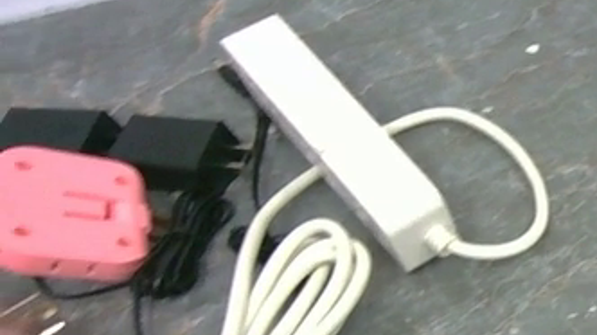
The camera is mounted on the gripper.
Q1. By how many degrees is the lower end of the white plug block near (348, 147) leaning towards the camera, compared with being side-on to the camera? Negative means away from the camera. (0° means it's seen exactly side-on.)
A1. 41

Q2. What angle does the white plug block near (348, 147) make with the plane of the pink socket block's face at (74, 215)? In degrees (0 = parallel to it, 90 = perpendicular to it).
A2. 13°.

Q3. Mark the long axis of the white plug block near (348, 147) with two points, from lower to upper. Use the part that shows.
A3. (440, 253) and (244, 26)

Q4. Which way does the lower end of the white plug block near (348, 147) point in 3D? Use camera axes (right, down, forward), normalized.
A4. x=0.44, y=0.62, z=-0.65

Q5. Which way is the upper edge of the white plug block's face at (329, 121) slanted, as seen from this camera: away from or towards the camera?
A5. Away from the camera.

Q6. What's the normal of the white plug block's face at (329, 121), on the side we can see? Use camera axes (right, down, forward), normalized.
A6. x=-0.38, y=-0.55, z=-0.74

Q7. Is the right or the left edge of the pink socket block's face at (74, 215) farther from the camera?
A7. The right edge.

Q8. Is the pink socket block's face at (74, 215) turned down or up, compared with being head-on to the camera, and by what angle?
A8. 35° up.

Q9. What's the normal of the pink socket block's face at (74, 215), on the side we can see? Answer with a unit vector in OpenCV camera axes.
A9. x=0.28, y=-0.61, z=-0.74

